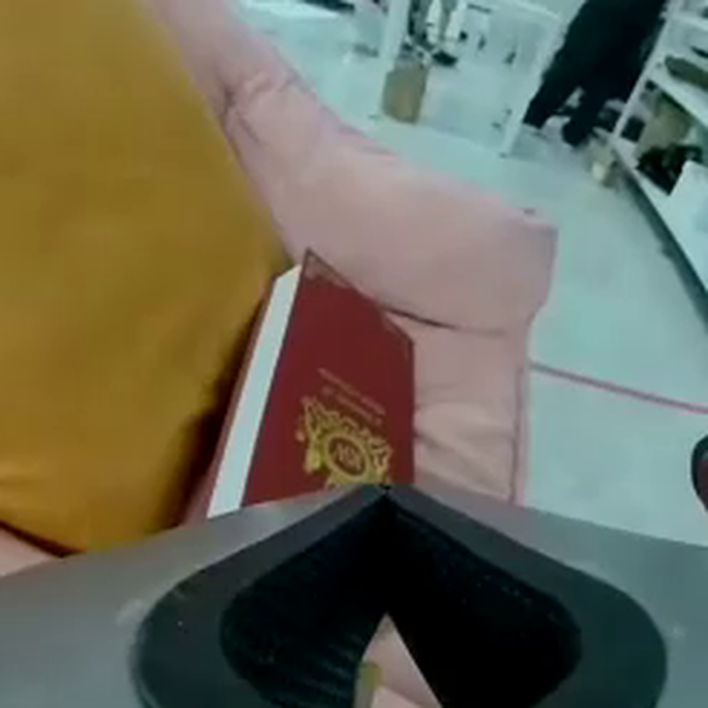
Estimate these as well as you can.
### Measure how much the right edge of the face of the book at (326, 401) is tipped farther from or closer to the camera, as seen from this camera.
47 degrees farther from the camera

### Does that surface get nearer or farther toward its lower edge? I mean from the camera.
Nearer

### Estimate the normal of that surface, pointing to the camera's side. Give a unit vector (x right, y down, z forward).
x=0.73, y=-0.37, z=-0.57

